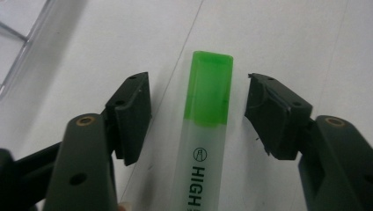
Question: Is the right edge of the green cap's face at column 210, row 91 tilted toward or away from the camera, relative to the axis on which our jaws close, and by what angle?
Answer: 2 degrees away

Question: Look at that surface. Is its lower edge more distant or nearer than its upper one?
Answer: nearer

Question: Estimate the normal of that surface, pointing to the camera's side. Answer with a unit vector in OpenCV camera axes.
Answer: x=0.04, y=-0.16, z=-0.99

